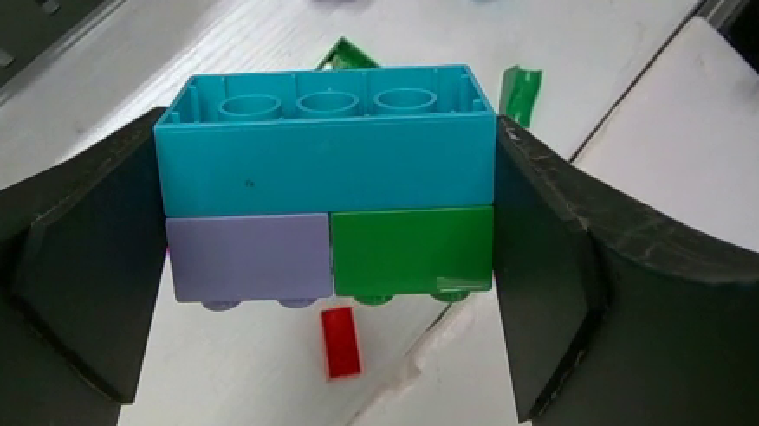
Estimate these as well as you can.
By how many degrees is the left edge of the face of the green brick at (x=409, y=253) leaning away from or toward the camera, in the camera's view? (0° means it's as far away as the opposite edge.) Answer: Toward by 5 degrees
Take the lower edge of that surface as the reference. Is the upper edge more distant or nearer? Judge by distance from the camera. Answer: Nearer
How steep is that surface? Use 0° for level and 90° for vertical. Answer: 33 degrees
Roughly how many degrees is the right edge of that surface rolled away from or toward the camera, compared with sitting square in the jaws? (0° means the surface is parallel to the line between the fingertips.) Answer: Away by 1 degree
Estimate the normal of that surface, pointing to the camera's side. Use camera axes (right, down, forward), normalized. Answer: (0.04, 0.54, -0.84)
